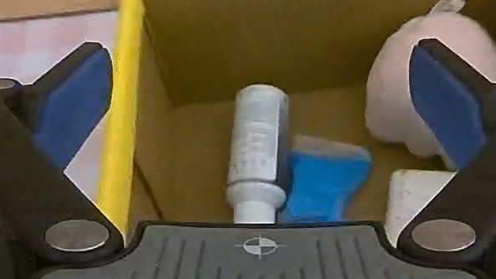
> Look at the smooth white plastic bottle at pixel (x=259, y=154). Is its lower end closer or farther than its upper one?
Closer
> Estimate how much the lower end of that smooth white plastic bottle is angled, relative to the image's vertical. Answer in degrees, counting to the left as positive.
4
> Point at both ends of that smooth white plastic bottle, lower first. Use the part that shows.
(x=255, y=225) and (x=264, y=84)
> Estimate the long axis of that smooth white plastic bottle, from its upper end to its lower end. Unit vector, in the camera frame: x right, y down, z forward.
(-0.07, 0.87, -0.49)
